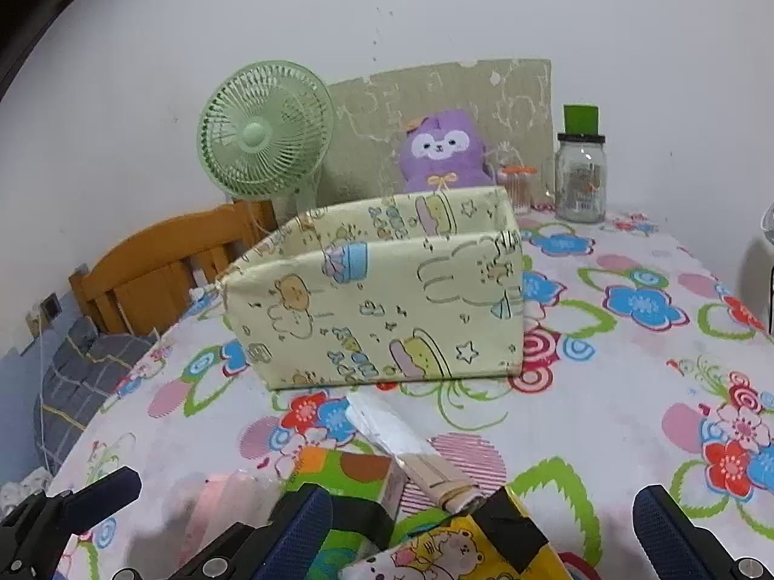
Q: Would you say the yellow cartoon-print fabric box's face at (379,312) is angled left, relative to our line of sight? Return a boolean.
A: True
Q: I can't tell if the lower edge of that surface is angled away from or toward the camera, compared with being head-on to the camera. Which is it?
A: Away from the camera.
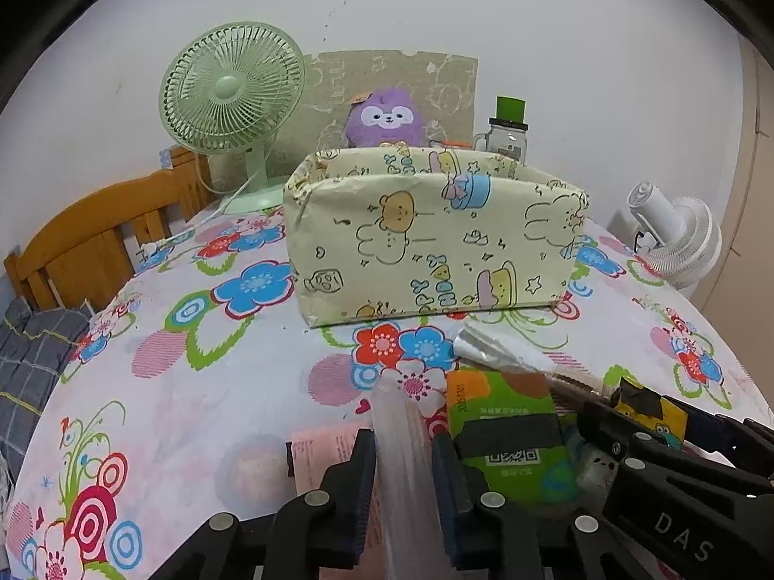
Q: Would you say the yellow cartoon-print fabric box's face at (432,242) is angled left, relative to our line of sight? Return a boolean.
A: False
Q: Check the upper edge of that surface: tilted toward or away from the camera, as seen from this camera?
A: Toward the camera.
